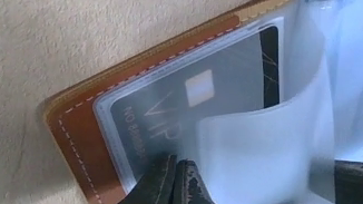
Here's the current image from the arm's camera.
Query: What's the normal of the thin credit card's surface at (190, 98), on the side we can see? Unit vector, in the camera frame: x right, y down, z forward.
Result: [0.47, 0.56, -0.68]
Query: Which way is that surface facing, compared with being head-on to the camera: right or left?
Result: right
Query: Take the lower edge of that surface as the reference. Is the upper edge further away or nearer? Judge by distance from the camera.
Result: nearer
